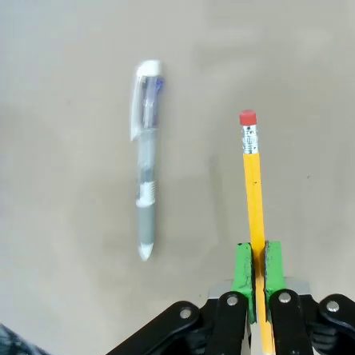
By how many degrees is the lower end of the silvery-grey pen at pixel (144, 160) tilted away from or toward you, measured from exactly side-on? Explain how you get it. Ends: lower (150, 259); upper (146, 60)
Axis, upper to lower (right, down, forward): x=-0.01, y=0.92, z=0.39
Result: Away by 22°
